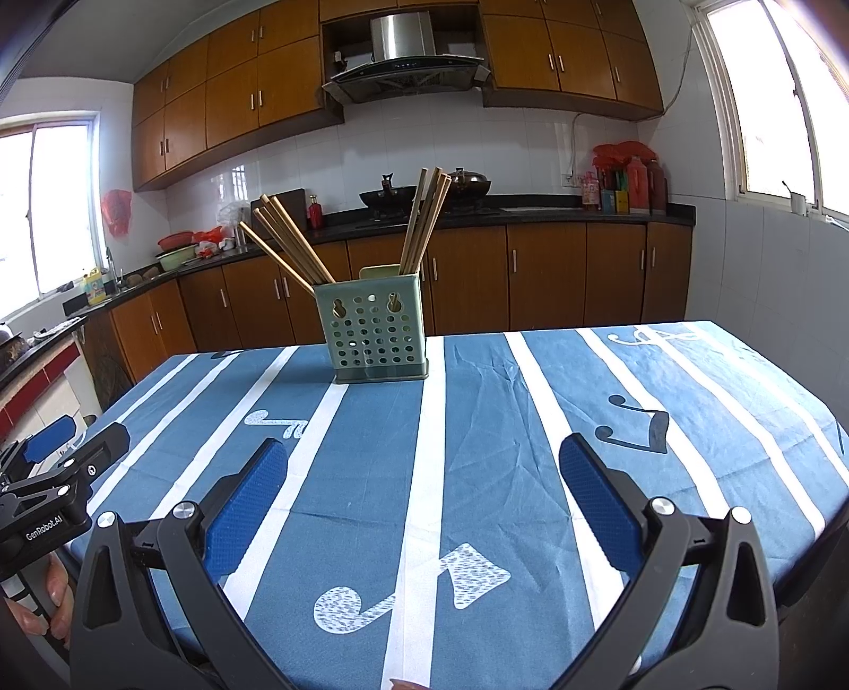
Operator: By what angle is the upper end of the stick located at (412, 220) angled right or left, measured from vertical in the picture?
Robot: 13° right
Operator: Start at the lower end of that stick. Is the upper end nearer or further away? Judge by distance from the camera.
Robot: nearer
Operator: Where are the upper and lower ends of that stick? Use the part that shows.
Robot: (425, 168) and (401, 272)
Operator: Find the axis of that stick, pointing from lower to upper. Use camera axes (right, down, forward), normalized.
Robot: (0.22, -0.72, -0.66)
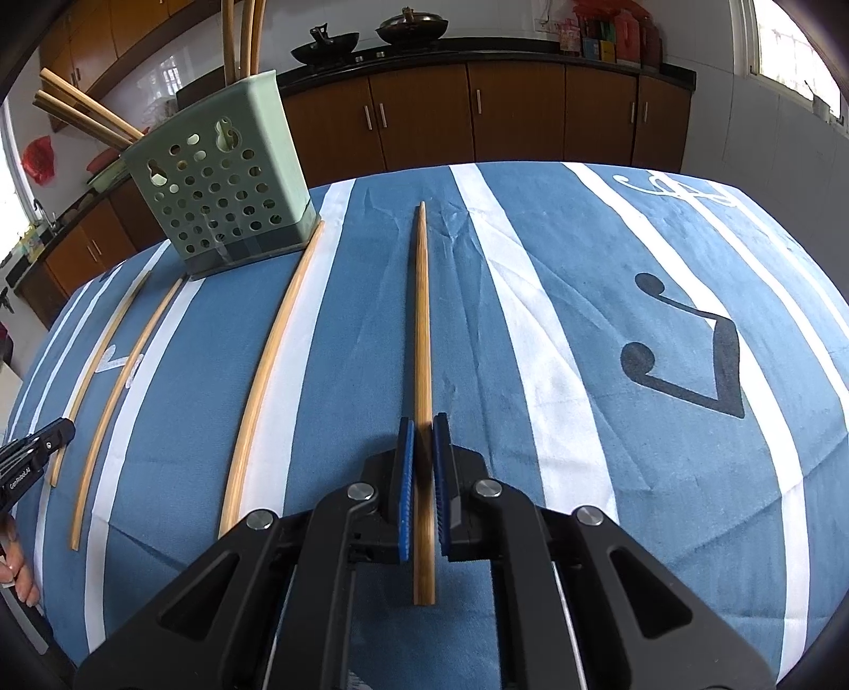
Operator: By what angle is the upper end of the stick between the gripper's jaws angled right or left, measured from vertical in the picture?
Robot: 1° left
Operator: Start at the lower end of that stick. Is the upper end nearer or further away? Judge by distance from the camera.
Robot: further away
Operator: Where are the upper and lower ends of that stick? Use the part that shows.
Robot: (421, 201) and (425, 605)
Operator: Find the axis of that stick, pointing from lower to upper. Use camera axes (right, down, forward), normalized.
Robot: (-0.01, -0.77, 0.64)
